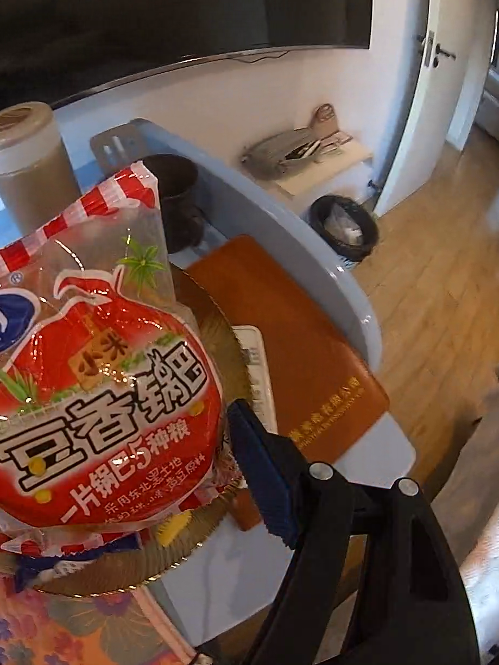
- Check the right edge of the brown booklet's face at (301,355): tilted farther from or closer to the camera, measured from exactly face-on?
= farther from the camera
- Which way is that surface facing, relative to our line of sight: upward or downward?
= upward
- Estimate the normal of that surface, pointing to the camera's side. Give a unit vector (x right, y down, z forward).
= (0.13, -0.43, -0.89)
